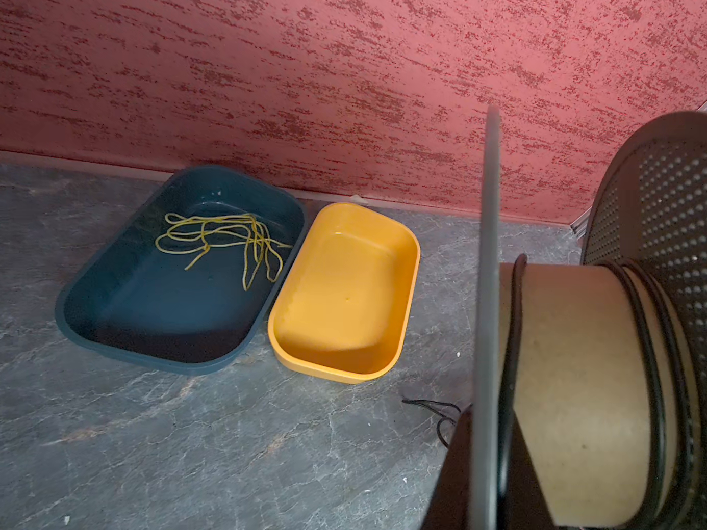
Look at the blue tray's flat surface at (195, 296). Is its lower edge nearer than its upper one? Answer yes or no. yes
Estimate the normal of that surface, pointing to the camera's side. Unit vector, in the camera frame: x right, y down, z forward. (0.18, -0.46, -0.87)
